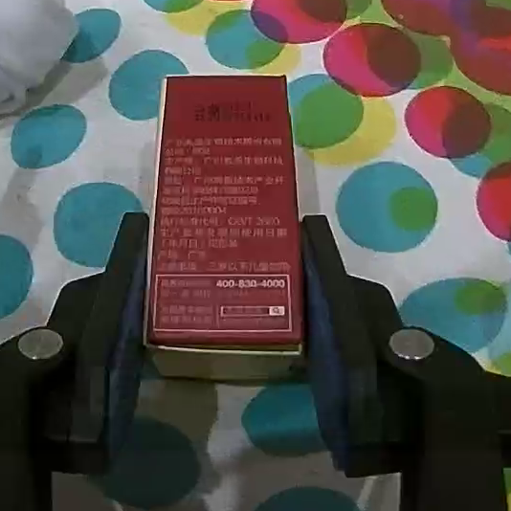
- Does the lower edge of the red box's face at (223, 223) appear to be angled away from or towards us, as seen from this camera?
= towards us
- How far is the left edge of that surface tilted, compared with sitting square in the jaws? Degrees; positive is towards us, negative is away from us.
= -1
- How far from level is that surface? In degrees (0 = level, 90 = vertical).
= 8°
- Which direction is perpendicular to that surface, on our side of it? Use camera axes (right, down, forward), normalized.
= x=0.03, y=-0.38, z=-0.92
